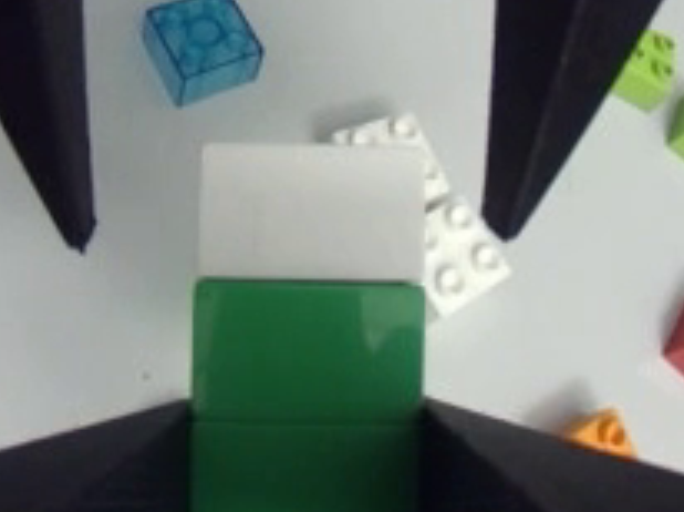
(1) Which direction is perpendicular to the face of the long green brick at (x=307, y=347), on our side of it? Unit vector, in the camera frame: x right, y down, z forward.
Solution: [0.06, -0.13, -0.99]
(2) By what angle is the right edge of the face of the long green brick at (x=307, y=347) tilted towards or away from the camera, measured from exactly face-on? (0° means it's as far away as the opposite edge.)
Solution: 1° away
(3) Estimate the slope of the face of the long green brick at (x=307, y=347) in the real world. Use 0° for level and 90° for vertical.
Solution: 17°
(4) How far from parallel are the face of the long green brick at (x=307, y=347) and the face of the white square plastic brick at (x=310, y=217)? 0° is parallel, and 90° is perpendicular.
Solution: 1°
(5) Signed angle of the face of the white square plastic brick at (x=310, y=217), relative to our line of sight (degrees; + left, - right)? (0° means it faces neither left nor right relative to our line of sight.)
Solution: -1
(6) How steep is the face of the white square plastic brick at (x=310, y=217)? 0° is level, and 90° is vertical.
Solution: 18°
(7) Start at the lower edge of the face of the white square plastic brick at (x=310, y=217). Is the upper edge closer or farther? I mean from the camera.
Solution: Farther
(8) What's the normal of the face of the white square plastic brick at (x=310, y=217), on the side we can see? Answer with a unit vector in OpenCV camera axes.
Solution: [0.07, -0.12, -0.99]
